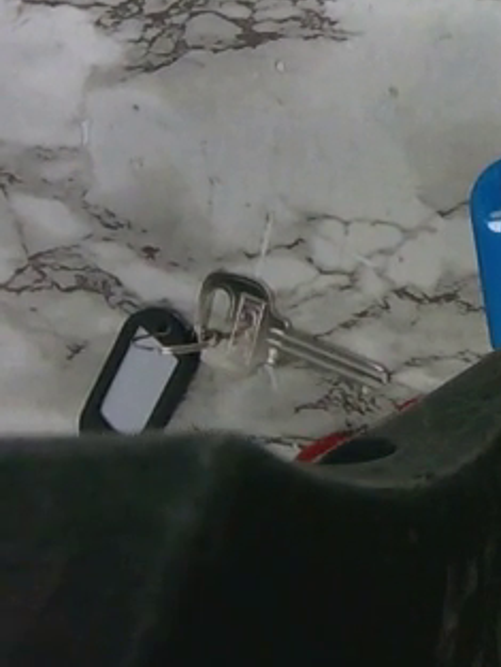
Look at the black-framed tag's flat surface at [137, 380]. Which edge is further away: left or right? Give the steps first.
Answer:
Normal (right, down, forward): x=-0.66, y=0.24, z=-0.71
Result: Left
